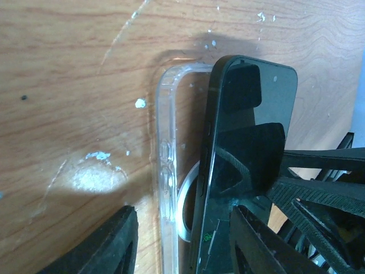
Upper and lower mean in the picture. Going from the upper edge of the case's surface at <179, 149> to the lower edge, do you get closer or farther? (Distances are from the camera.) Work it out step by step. Normal (right, down, forward): (0.71, 0.16, -0.68)
Result: Farther
